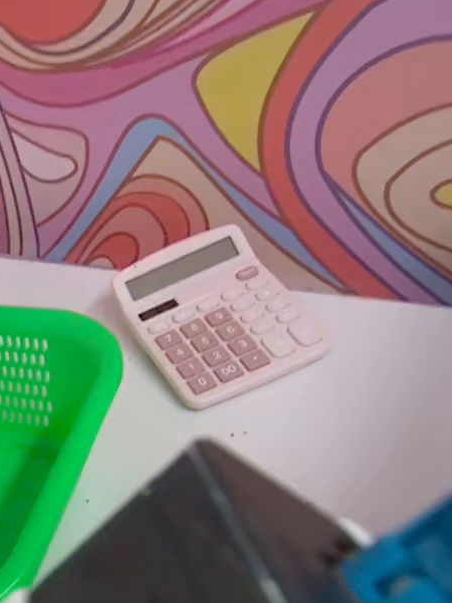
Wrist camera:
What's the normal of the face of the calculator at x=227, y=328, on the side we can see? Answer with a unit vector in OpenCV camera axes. [0.06, -0.72, -0.69]
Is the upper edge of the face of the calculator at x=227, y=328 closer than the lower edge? no
